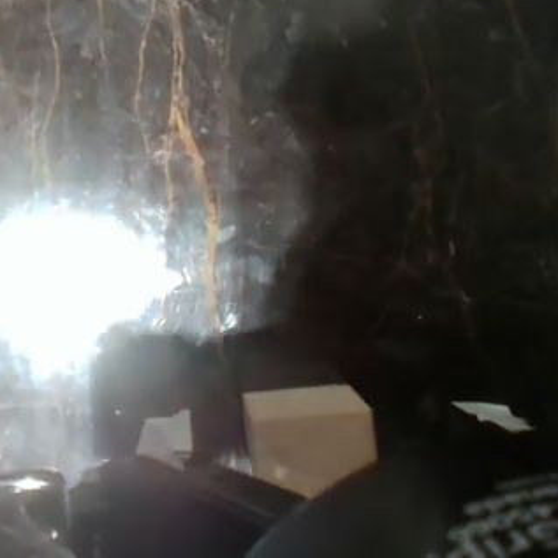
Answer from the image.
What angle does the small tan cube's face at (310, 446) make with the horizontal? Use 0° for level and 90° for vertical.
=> 2 deg
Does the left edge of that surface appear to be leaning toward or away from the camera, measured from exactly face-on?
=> toward
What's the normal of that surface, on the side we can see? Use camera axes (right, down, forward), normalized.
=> x=0.11, y=0.05, z=-0.99
